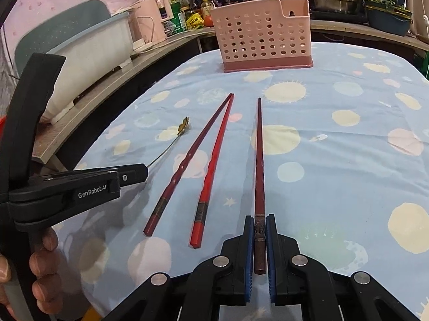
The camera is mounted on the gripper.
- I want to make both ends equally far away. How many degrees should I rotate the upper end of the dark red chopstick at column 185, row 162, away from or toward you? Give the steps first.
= Ends: upper column 231, row 93; lower column 146, row 235
Axis, lower to upper (right, down, forward): (0.36, -0.72, 0.60)
Result: Turn it toward me by 39 degrees
